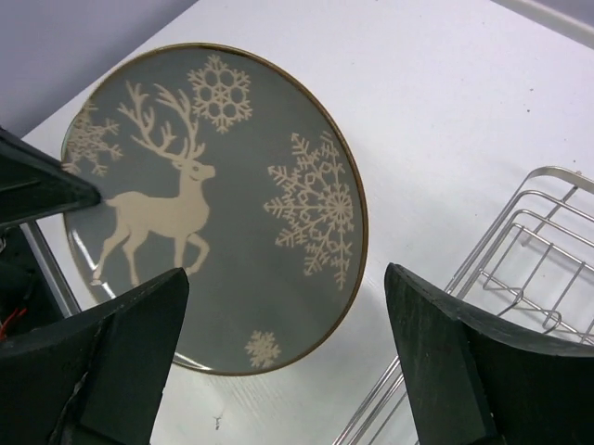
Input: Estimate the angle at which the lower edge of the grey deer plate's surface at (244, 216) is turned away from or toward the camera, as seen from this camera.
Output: 8° away from the camera
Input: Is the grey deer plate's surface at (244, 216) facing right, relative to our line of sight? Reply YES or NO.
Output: NO
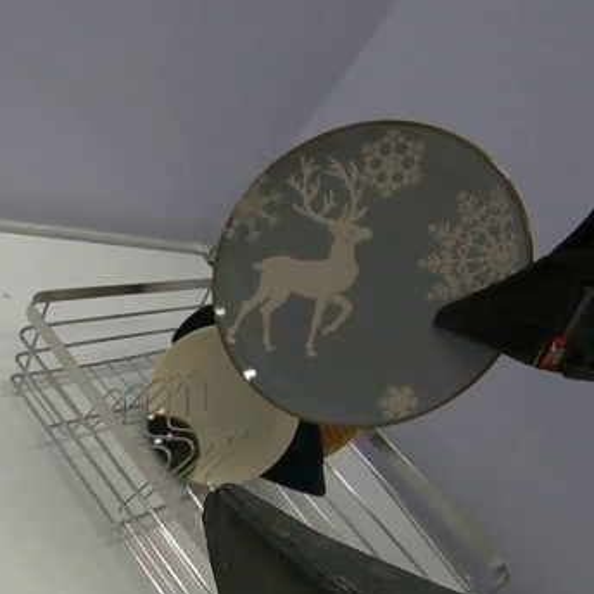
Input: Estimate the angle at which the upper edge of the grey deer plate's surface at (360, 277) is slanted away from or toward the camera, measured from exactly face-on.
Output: 5° away from the camera
